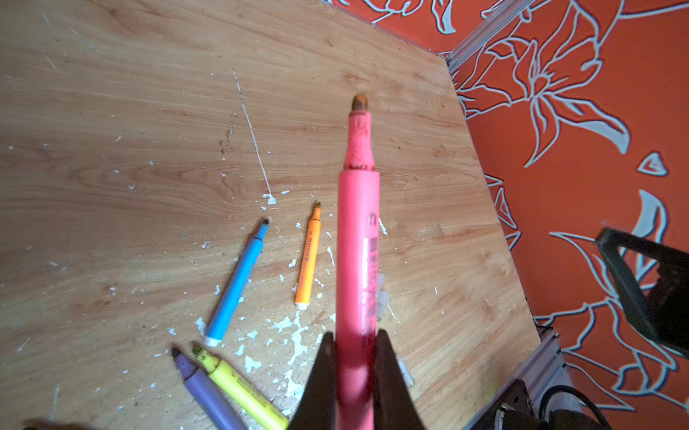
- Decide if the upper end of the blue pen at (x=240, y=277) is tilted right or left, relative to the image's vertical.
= right
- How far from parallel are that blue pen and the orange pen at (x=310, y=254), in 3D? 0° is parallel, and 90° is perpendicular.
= 10°
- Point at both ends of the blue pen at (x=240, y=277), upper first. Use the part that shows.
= (x=267, y=219) and (x=209, y=346)
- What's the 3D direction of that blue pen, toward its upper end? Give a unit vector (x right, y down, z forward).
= (0.27, -0.85, 0.45)
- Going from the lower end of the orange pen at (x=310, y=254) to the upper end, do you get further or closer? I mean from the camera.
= further
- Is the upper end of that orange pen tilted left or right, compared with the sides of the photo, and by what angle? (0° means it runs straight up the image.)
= 9° right
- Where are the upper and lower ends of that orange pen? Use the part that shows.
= (x=318, y=202) and (x=301, y=310)
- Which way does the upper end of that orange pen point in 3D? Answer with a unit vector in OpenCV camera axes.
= (0.11, -0.92, 0.37)
